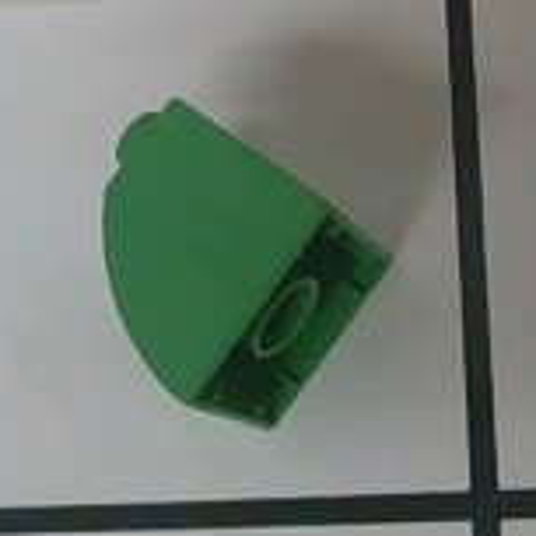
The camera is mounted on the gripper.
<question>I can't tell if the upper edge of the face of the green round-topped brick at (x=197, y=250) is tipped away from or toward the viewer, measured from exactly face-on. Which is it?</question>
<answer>Away from the viewer</answer>
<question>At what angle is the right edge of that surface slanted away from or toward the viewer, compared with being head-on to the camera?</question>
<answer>Toward the viewer by 23°</answer>
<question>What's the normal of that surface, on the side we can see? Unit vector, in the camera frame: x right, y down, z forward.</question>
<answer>x=-0.33, y=-0.22, z=-0.92</answer>
